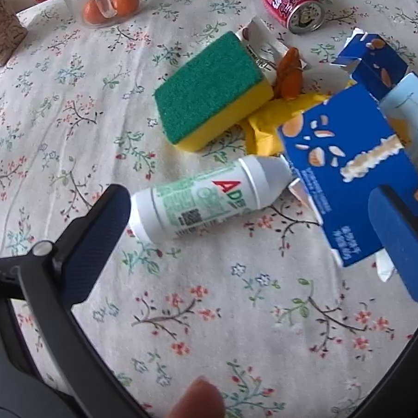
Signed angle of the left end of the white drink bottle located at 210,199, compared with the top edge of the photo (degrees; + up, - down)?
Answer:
-18
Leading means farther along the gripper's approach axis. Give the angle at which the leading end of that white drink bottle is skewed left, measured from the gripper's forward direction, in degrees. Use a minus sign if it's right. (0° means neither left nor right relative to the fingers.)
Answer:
-72
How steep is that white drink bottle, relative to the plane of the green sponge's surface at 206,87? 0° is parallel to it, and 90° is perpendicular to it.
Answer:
31 degrees
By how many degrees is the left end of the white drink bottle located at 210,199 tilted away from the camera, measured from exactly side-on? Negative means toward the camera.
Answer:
-1
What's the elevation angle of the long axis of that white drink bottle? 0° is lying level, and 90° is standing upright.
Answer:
3 degrees
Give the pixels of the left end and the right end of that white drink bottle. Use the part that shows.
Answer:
128,223 and 291,170
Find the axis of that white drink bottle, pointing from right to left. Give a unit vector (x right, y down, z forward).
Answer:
(-0.95, 0.32, 0.00)
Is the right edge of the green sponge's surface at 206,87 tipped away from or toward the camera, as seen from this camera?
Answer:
toward the camera
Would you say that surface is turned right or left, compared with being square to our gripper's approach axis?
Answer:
left
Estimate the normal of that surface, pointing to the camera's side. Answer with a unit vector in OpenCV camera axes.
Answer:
(-0.55, -0.05, -0.83)
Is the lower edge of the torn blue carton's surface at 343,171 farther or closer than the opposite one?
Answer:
closer
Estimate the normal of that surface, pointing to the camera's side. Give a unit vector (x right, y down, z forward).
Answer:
(-0.48, -0.08, -0.87)
